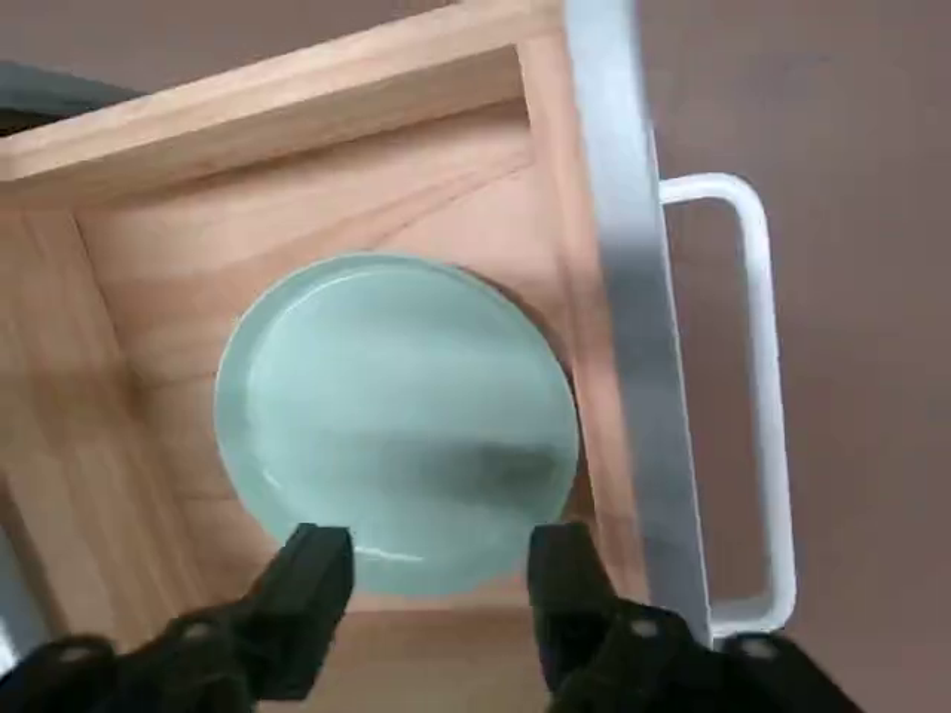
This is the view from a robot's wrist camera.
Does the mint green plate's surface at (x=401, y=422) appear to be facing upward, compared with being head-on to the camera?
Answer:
No.
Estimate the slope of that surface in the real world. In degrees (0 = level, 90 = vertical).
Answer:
2 degrees.
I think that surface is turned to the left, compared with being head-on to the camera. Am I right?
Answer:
Yes.
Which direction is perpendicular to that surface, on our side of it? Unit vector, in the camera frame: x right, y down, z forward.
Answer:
x=-0.25, y=0.24, z=-0.94
